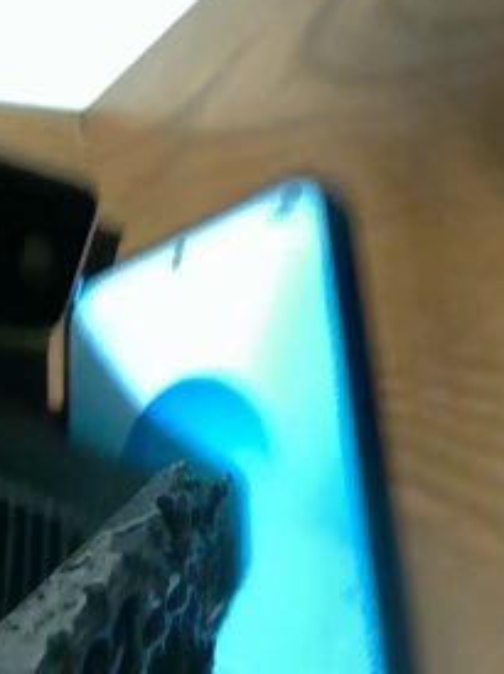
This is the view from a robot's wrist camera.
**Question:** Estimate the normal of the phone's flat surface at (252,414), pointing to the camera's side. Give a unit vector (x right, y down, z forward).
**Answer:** x=-0.73, y=-0.07, z=-0.69

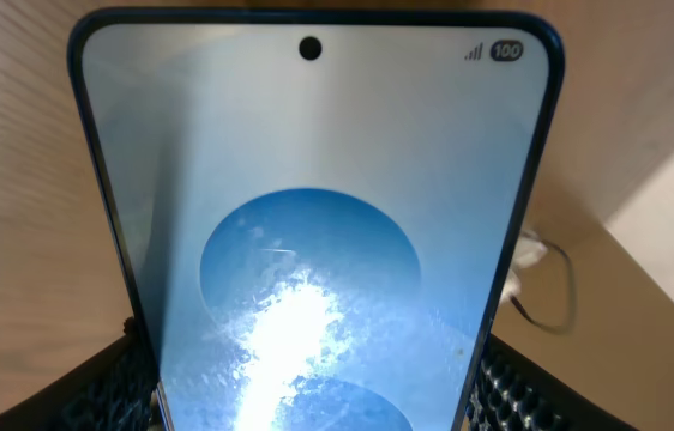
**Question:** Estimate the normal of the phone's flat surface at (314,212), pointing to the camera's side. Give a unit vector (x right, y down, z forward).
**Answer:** x=0.04, y=0.44, z=-0.90

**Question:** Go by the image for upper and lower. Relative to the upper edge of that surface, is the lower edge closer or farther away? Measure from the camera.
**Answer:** farther away

